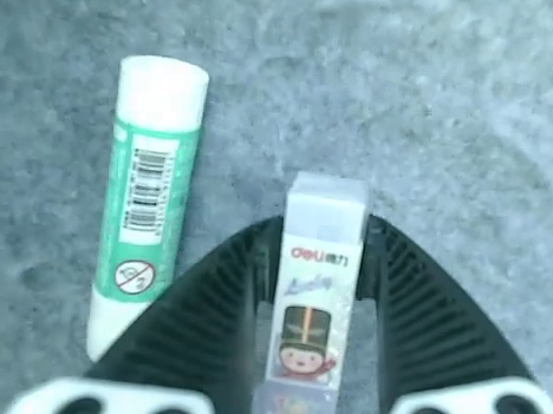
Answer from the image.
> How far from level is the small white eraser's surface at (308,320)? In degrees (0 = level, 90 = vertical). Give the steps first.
Normal (right, down, forward): x=-0.17, y=0.30, z=-0.94
Up: x=-0.16, y=0.40, z=-0.90
Result: 7°.
